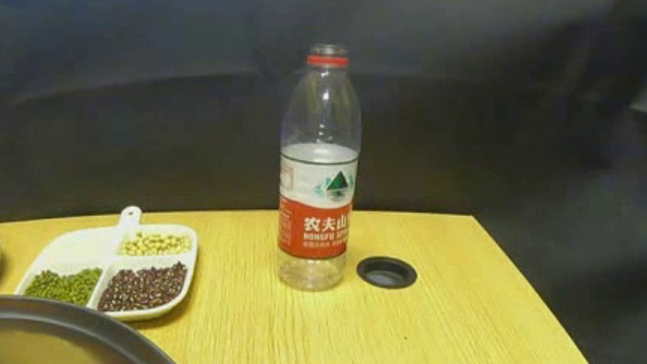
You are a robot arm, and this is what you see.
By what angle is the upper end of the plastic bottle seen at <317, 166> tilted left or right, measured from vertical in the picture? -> Right by 4°
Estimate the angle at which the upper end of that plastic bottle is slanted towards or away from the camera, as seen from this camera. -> Towards the camera by 9°
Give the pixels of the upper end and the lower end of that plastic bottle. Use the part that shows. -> <324, 43> and <308, 290>
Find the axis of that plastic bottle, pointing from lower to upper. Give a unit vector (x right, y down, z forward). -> [0.07, -0.98, -0.18]
